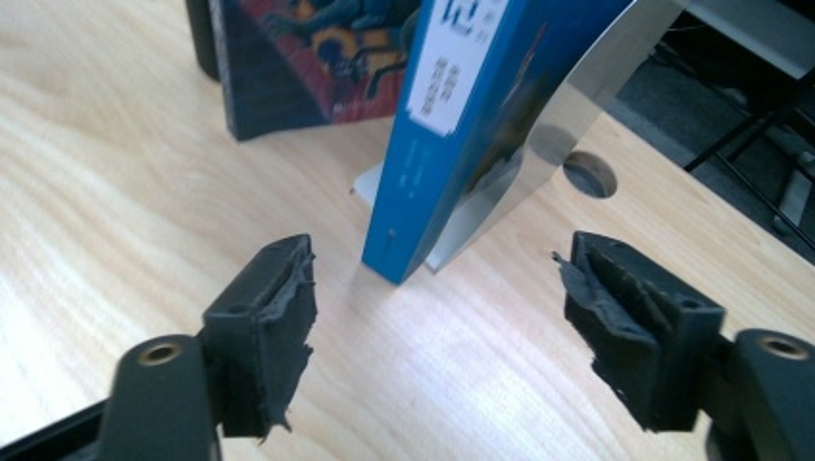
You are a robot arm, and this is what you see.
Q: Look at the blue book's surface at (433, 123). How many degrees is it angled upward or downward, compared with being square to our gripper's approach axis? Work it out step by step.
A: Normal (right, down, forward): (-0.43, 0.69, -0.58)
Fingers: (-0.01, -0.31, 0.95)
Result: down by 32 degrees
